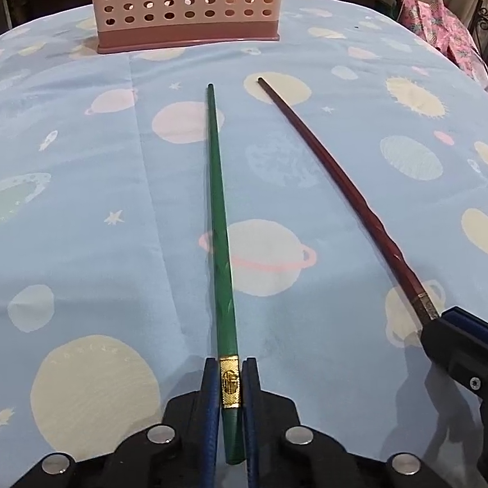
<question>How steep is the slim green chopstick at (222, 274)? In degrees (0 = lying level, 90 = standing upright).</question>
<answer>1 deg</answer>
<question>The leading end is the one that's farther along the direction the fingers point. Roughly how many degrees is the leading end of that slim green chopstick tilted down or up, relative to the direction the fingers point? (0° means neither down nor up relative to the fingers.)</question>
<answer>44 deg up</answer>
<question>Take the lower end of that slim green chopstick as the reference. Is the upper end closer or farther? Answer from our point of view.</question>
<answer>Farther</answer>
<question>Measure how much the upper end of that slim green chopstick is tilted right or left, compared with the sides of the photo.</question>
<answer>4 deg left</answer>
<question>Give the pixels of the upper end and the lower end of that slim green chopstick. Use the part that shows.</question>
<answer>(210, 84) and (235, 463)</answer>
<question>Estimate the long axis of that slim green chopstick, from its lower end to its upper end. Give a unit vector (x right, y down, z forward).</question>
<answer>x=-0.09, y=-0.81, z=0.58</answer>
